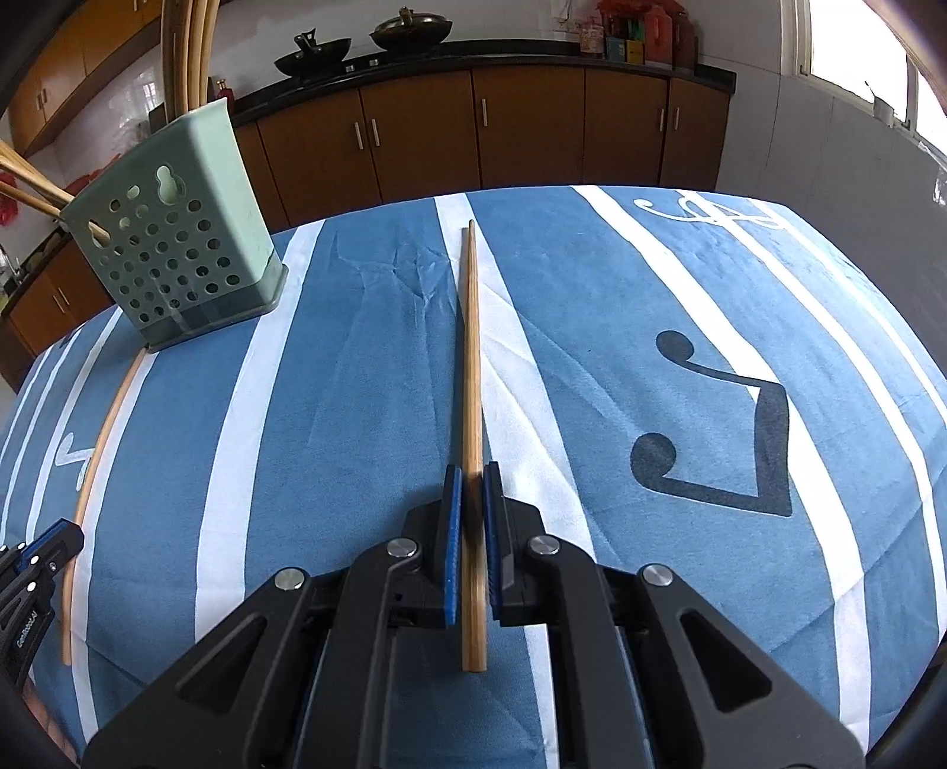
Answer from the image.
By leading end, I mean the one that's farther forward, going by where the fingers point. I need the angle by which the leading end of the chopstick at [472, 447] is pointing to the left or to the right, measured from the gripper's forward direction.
0 degrees
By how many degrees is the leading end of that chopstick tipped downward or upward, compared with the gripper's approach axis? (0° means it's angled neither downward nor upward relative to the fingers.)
up by 36 degrees
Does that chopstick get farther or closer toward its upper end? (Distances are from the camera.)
farther
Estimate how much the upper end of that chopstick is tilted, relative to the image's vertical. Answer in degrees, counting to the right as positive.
0
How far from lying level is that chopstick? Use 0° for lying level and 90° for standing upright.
0 degrees
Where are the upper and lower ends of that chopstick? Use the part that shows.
[471, 220] and [473, 671]
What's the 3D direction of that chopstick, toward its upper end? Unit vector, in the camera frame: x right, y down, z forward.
(-0.01, -0.78, 0.63)
